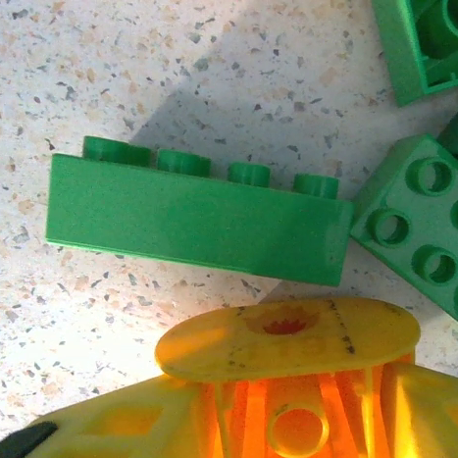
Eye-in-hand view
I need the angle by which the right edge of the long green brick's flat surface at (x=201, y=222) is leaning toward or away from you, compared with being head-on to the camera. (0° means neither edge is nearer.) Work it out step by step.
Normal (right, down, forward): (-0.11, 0.14, -0.98)
Result: toward me by 10 degrees
